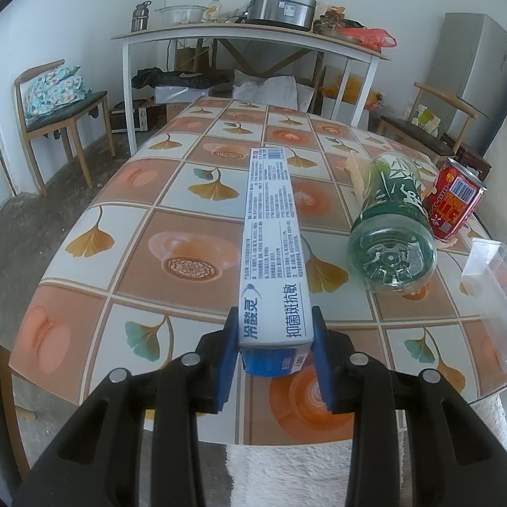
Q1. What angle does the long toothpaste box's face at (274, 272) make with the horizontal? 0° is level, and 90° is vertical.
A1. 13°.

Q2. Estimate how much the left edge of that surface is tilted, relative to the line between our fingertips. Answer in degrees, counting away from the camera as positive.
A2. 4

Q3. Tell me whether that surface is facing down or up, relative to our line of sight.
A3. Up.

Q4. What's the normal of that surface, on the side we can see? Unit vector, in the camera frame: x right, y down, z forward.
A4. x=-0.12, y=-0.67, z=-0.73

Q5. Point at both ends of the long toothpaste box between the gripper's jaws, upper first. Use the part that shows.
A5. (267, 147) and (278, 376)

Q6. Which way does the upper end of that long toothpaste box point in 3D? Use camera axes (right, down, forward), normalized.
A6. x=0.02, y=-0.74, z=0.67

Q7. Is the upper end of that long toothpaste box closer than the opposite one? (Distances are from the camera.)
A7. No.

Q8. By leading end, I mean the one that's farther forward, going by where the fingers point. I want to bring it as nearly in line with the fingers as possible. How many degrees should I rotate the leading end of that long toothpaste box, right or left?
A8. Turn it 3° right.

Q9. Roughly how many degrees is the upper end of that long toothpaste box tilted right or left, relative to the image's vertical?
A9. 3° left.

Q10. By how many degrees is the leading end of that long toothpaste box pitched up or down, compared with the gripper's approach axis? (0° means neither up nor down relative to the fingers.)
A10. 33° up.

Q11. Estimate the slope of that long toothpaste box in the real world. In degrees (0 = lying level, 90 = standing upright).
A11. 0°.

